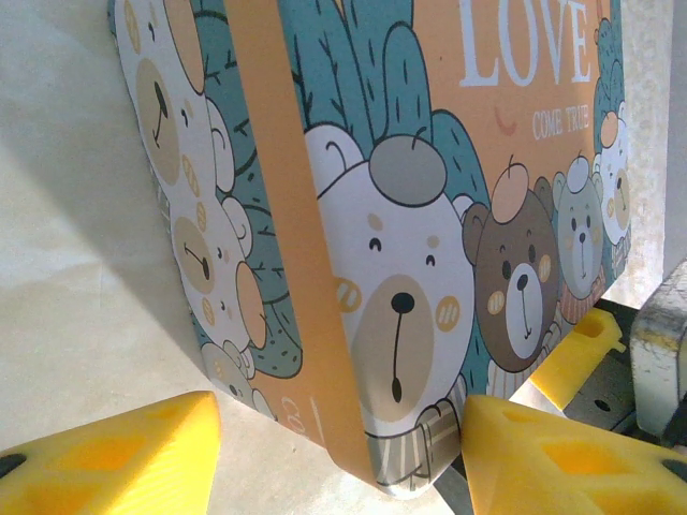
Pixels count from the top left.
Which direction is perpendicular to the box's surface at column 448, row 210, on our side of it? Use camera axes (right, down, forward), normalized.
(0.67, 0.03, -0.74)
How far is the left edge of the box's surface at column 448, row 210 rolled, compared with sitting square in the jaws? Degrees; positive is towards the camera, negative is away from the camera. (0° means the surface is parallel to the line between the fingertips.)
42
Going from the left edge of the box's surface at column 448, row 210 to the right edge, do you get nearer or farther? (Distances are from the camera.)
farther
